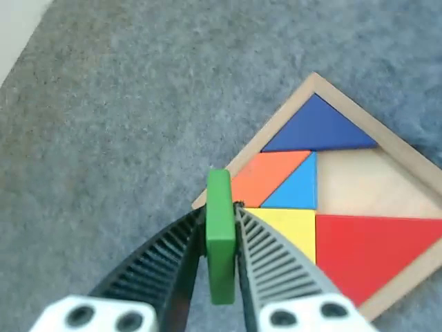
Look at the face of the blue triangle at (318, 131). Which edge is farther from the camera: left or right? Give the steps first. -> Normal (right, down, forward): x=-0.43, y=-0.14, z=-0.89
Result: The left edge
